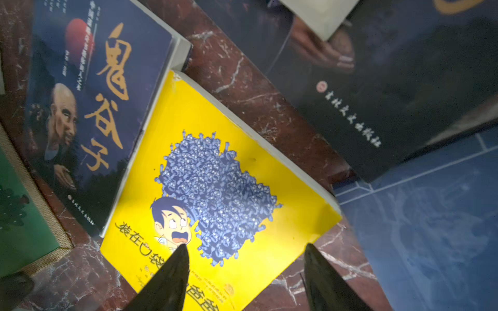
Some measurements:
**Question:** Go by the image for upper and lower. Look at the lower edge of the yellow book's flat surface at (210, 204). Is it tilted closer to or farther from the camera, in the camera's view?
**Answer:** farther

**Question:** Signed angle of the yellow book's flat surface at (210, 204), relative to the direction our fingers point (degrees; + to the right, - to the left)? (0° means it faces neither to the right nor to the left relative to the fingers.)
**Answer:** -20

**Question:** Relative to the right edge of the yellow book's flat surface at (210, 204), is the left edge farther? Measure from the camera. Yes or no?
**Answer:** yes

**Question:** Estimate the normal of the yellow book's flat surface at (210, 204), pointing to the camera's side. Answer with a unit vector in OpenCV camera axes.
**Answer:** x=-0.31, y=0.22, z=-0.92

